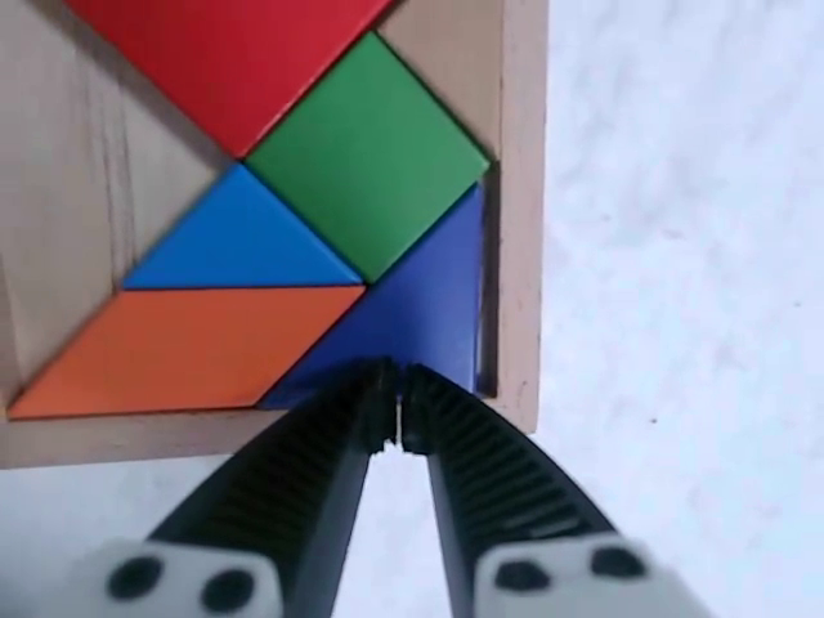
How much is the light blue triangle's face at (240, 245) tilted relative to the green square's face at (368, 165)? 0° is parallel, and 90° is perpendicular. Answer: 1 degree
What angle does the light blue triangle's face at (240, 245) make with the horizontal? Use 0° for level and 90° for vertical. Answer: 4 degrees
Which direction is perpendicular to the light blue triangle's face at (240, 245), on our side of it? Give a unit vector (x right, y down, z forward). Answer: x=0.09, y=0.21, z=-0.97
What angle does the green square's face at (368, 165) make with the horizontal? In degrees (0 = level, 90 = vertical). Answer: 3 degrees
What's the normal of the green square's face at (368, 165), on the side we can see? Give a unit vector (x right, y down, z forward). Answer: x=0.10, y=0.20, z=-0.98
